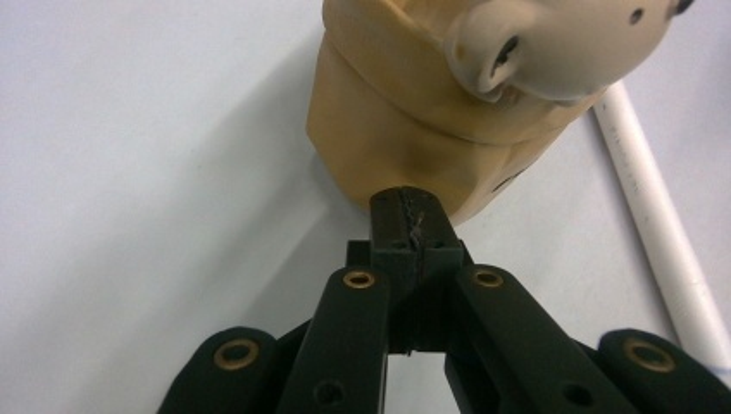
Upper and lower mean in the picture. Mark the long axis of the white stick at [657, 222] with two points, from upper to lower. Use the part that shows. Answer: [605, 88] and [722, 381]
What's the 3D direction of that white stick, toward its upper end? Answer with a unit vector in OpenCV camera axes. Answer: x=-0.11, y=-0.94, z=0.33
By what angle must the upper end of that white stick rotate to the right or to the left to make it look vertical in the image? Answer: Turn it 22 degrees to the right
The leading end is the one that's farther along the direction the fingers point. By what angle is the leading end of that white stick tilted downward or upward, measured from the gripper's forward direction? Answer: 52 degrees upward
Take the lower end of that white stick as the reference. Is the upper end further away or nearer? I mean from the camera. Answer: Further away
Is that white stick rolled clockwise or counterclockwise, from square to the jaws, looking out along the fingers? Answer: Counterclockwise
